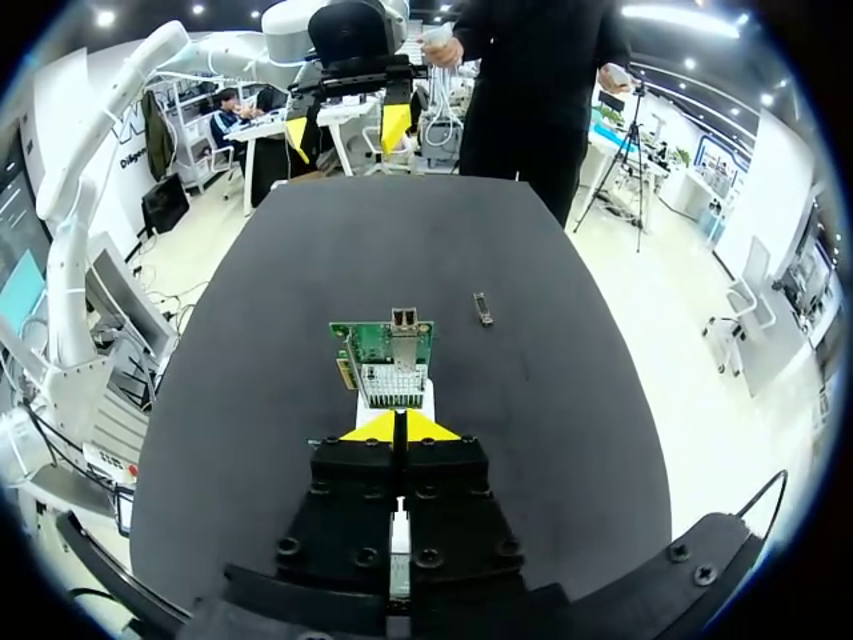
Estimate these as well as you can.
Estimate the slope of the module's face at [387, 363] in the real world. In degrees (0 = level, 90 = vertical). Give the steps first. Normal (right, down, forward): [0.00, 0.76, -0.65]
Up: [0.03, -0.62, -0.79]
Result: 88°
